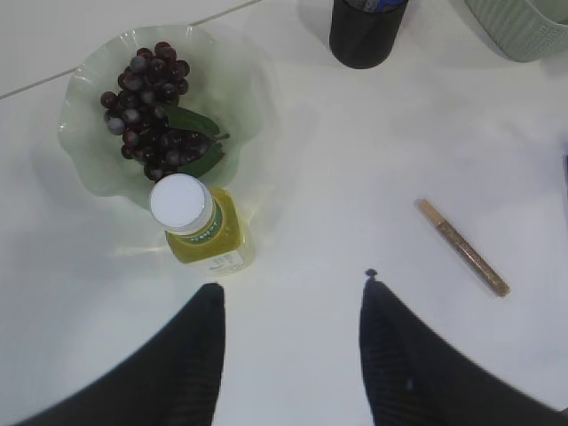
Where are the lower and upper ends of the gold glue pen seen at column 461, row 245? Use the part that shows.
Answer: column 506, row 295 and column 420, row 201
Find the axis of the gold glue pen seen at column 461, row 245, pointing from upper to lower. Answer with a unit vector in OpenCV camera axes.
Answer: [0.62, 0.76, -0.21]
